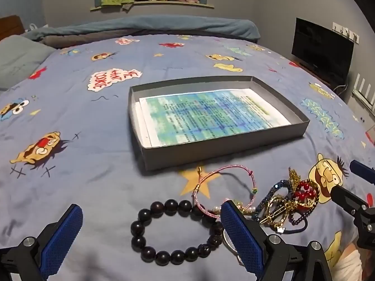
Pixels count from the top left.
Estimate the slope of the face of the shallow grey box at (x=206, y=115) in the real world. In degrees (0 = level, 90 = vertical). 4°.
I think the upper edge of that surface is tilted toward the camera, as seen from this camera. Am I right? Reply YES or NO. NO
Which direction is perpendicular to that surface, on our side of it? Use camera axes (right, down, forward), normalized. [0.05, -0.75, -0.66]
